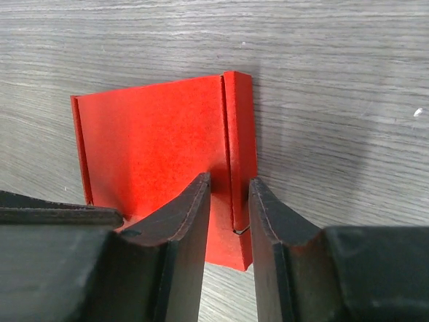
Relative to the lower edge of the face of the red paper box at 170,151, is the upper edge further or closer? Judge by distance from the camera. closer
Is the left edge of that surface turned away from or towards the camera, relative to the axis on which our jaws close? away
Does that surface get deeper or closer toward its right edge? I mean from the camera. closer
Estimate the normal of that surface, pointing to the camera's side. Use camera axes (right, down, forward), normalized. x=-0.57, y=0.19, z=-0.80
